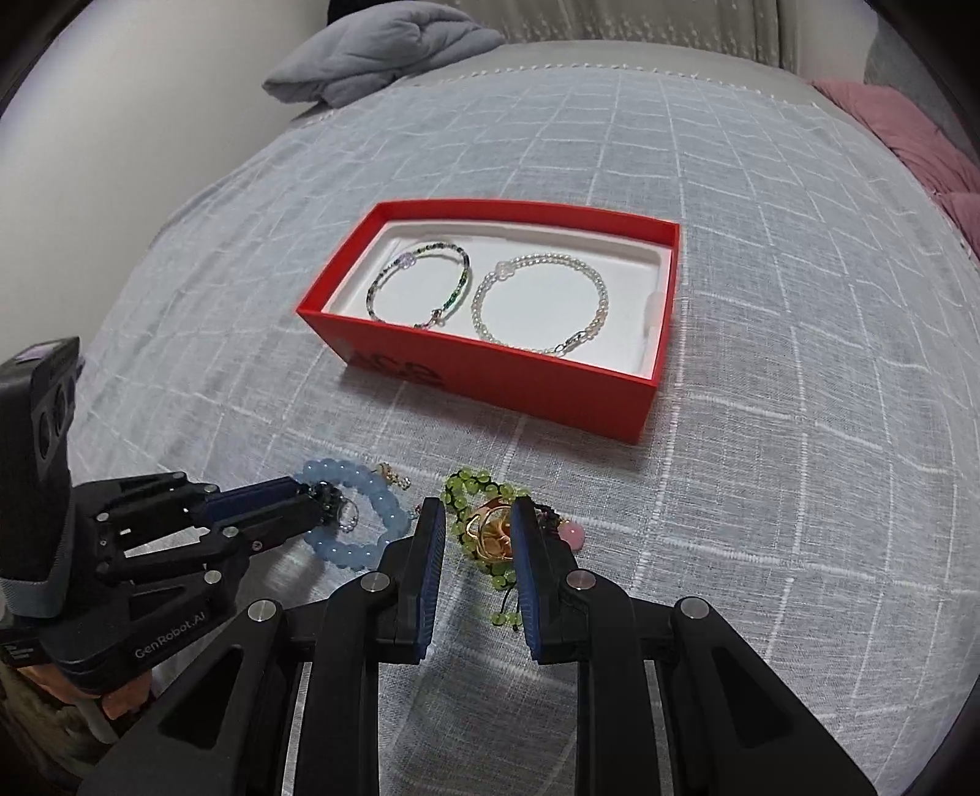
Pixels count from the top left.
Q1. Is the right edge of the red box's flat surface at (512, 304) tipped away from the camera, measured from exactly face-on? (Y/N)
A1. N

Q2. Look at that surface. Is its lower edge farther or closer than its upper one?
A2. Closer

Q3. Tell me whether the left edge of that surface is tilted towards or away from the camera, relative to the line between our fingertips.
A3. Away from the camera

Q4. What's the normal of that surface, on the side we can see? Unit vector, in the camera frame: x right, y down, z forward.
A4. (-0.22, -0.45, -0.87)

